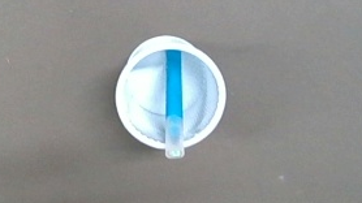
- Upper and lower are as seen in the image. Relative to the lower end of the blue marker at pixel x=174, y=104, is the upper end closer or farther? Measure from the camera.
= farther
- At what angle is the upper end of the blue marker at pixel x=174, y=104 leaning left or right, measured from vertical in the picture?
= 0 degrees
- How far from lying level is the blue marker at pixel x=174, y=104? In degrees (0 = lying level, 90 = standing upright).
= 45 degrees
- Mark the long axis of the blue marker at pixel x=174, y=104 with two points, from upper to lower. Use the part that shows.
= x=173, y=49 and x=174, y=158
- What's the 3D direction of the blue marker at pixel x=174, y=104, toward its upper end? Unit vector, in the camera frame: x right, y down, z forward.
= (-0.01, -0.83, 0.55)
